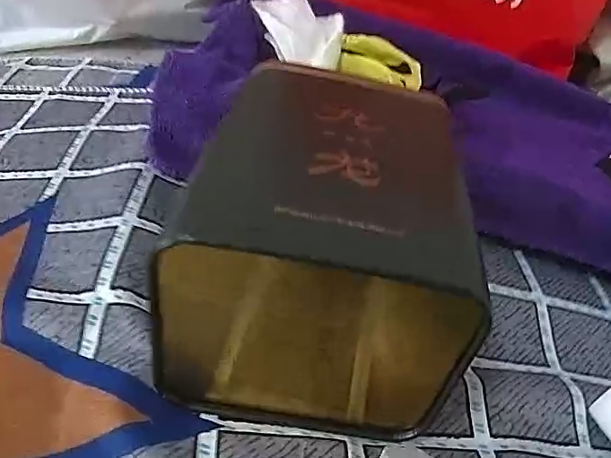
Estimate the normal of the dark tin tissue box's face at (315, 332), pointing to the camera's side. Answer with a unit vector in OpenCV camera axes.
(-0.11, 0.59, -0.80)
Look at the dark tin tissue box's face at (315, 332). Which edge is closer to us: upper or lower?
Upper
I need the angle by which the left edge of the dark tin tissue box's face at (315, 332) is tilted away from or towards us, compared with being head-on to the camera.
7° away
